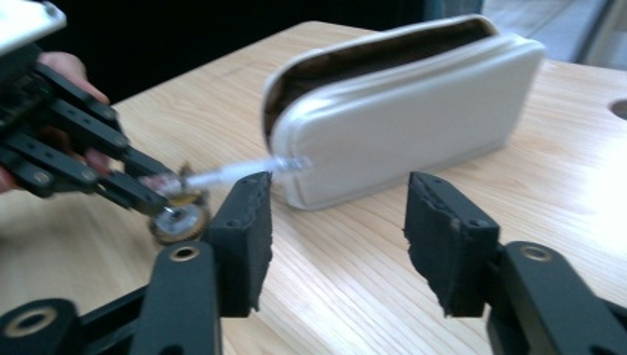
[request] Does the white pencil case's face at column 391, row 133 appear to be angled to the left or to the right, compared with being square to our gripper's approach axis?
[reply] right
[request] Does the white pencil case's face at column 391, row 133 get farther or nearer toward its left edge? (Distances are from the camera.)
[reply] nearer
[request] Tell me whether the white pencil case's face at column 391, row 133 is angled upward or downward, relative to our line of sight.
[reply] down
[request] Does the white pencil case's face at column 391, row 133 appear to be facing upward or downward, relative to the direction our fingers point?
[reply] down
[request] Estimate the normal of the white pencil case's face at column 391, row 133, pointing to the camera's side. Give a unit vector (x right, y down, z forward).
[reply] [0.32, 0.68, -0.66]
